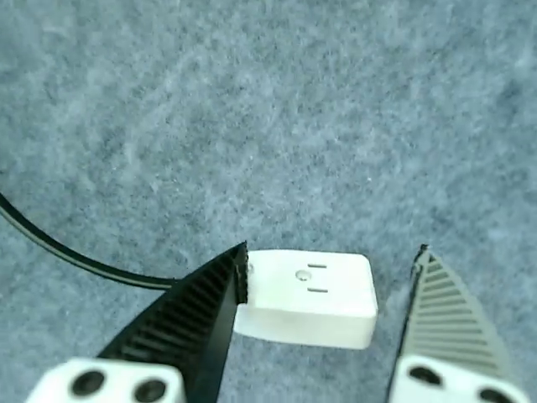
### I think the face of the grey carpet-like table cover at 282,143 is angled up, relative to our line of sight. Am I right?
no

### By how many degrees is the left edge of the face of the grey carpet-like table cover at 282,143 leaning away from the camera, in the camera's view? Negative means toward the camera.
0

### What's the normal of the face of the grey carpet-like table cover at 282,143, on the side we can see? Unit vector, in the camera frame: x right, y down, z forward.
(-0.04, 0.35, -0.94)

